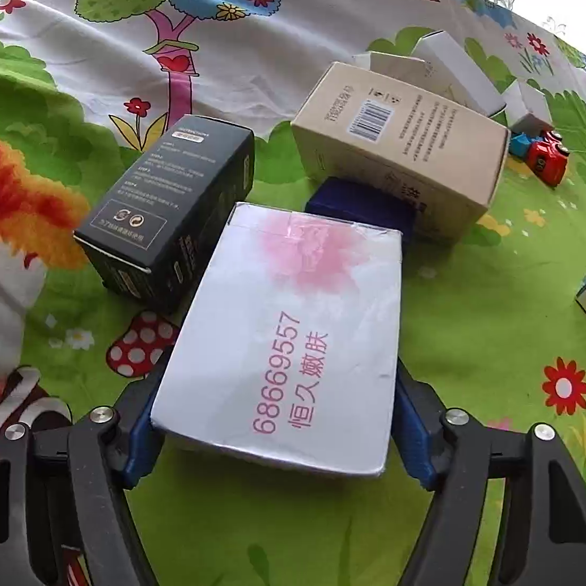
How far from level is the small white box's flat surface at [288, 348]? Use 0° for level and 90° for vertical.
1°.
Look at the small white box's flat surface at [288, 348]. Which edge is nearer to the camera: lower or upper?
The lower edge.
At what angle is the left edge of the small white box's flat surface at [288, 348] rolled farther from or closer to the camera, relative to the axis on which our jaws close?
0°.
